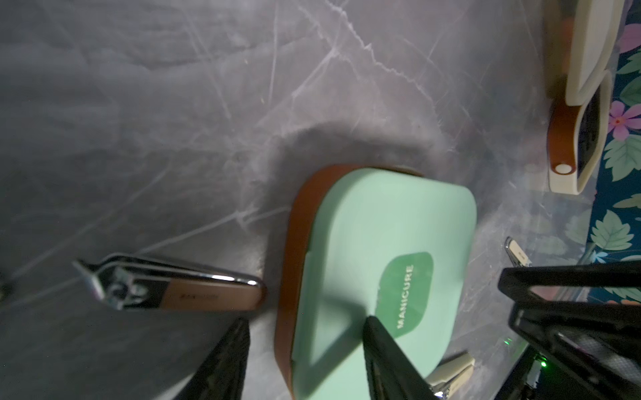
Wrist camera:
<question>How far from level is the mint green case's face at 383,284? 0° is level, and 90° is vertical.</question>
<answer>1 deg.</answer>
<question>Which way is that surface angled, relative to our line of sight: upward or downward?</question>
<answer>Down.</answer>
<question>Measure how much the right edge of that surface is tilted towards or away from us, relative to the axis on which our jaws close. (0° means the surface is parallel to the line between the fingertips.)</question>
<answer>Away by 29 deg.</answer>
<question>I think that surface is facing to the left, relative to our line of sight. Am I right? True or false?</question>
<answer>False.</answer>
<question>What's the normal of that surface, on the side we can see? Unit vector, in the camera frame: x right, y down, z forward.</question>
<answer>[0.53, 0.15, -0.84]</answer>
